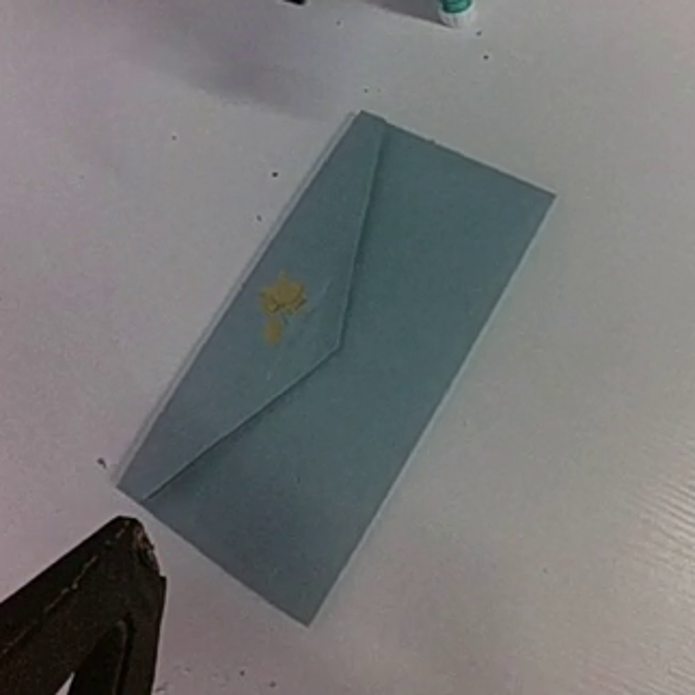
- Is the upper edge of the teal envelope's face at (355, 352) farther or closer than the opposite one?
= Farther
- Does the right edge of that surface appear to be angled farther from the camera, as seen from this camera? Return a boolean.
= False
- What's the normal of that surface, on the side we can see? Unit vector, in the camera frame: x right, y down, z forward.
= (-0.26, -0.27, -0.93)
